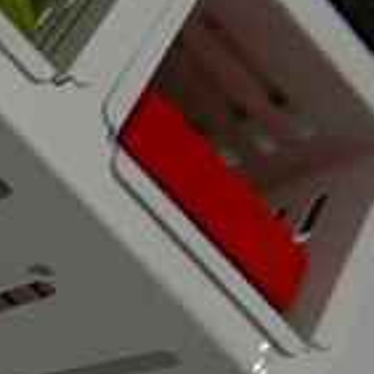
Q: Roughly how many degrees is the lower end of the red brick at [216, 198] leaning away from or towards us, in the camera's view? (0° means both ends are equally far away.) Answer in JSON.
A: {"direction": "away", "degrees": 25}
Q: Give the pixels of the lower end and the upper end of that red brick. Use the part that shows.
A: [305, 295] and [129, 104]
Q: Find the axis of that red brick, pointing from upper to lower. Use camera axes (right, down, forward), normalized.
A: [0.61, 0.69, 0.39]
